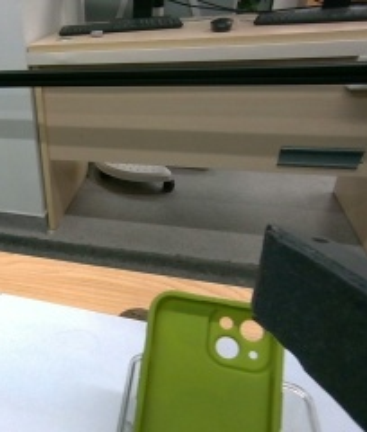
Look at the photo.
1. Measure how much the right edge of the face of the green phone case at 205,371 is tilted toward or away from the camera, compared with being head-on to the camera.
Away by 7°.
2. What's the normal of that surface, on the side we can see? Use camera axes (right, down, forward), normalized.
(0.08, -0.33, -0.94)
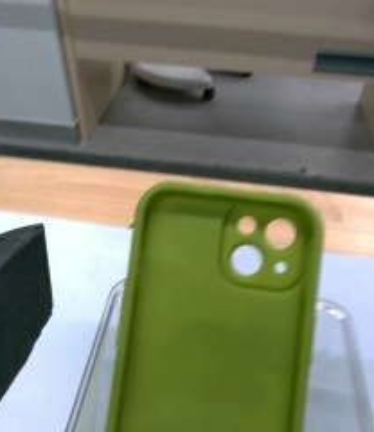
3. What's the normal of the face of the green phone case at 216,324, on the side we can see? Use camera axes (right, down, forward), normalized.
(-0.02, -0.13, -0.99)
